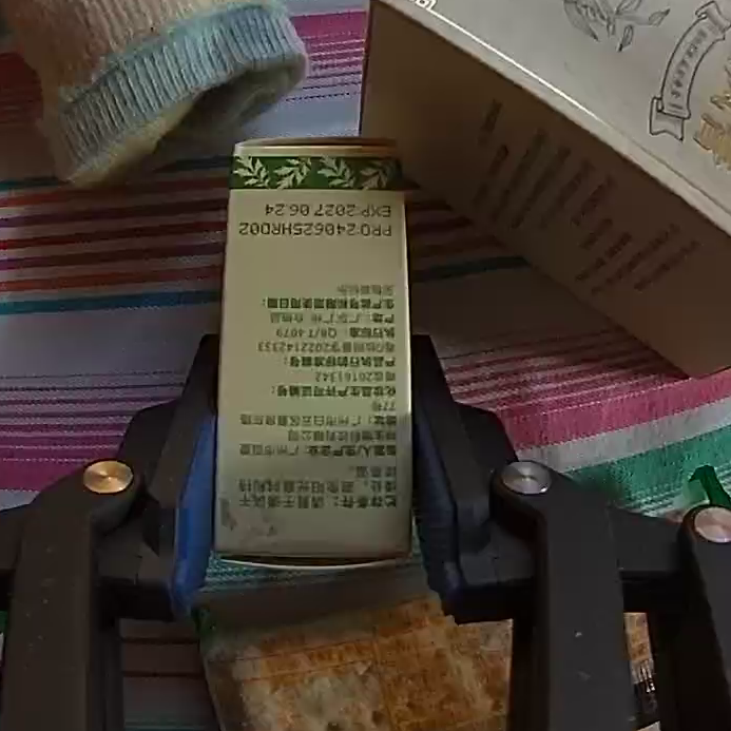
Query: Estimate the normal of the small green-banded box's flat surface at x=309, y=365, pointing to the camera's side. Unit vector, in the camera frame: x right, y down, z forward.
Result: [0.04, -0.14, -0.99]
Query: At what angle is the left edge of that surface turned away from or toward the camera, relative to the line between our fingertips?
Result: 2° away
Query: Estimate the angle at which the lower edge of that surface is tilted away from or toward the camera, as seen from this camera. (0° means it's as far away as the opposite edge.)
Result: 8° toward
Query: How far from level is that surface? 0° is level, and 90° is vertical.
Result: 1°
